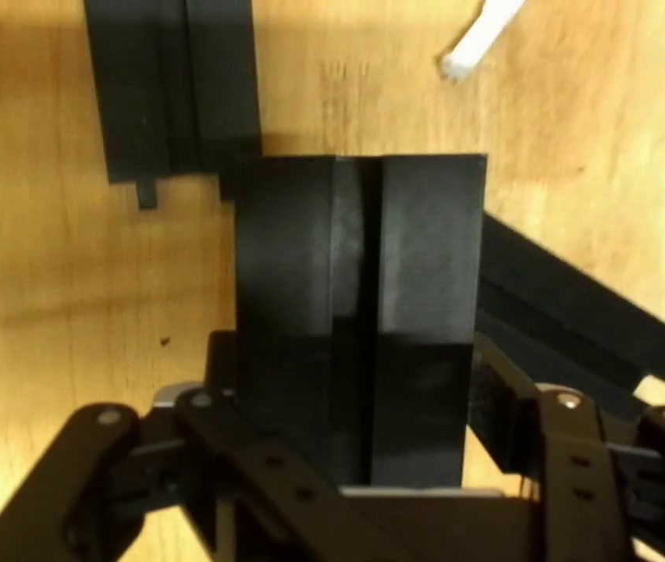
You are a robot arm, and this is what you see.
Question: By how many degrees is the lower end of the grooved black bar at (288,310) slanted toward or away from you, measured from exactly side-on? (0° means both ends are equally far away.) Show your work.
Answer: Ends: lower (285,466); upper (290,158)
Axis, upper to lower (right, down, forward): (-0.03, 0.99, 0.15)
Result: 13° away from me

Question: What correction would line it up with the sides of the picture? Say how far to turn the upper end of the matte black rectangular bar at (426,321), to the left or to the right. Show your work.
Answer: Ends: upper (443,155); lower (410,491)
Result: Turn it 6° to the left

